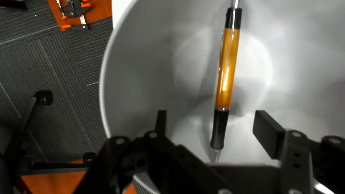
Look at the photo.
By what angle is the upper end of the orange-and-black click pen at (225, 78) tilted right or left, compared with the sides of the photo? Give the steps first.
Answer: Ends: upper (236, 0); lower (216, 149)
Result: Right by 8°.
